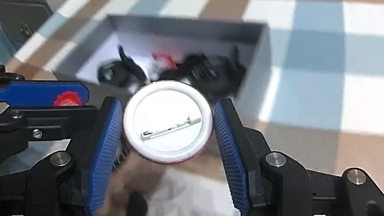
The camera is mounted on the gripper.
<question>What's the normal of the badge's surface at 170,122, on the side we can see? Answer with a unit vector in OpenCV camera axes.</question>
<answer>[0.01, -0.35, -0.94]</answer>
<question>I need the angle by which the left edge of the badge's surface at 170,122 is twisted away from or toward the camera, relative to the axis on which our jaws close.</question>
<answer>4° away from the camera</answer>
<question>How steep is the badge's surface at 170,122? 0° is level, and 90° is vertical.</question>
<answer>22°</answer>
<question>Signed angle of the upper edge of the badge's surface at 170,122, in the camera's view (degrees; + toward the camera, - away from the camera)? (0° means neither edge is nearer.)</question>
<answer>-18</answer>
